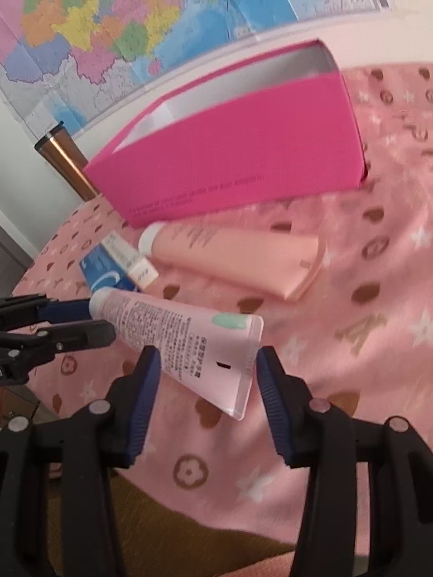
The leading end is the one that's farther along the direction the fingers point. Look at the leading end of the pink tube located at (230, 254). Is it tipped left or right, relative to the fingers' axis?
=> Left
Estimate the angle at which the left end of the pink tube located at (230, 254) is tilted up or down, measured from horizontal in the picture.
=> 13 degrees up
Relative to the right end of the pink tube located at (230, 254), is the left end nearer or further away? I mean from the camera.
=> Further away
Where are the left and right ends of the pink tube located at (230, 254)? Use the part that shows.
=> (140, 235) and (319, 275)
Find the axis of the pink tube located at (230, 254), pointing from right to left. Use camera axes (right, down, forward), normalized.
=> (-0.82, -0.25, 0.52)
